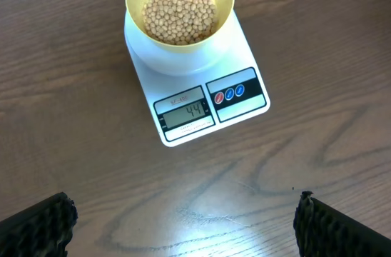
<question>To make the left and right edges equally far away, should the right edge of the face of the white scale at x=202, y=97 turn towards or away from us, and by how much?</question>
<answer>turn it 5 deg towards us</answer>
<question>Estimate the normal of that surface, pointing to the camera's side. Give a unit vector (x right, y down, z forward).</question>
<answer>x=0.06, y=-0.01, z=-1.00</answer>
